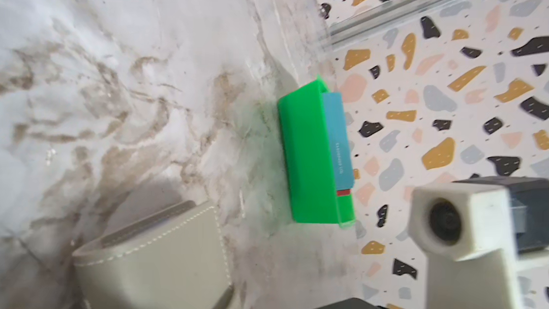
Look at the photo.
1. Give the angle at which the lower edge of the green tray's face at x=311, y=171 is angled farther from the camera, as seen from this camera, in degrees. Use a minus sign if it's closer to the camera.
0
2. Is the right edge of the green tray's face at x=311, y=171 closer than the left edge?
Yes.
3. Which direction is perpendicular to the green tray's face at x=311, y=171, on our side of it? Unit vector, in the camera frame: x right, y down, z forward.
(-0.58, -0.04, -0.82)
